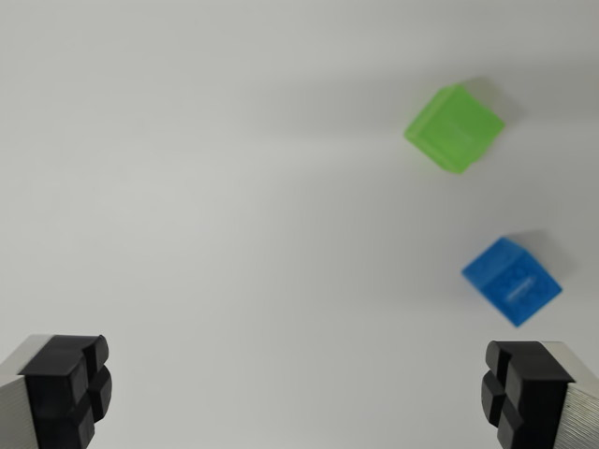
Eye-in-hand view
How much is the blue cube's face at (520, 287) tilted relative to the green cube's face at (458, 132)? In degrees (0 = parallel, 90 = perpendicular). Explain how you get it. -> Normal (right, down, forward): (-0.09, 0.18, -0.98)
Other normal: (-0.07, 0.18, -0.98)
Result: 1°
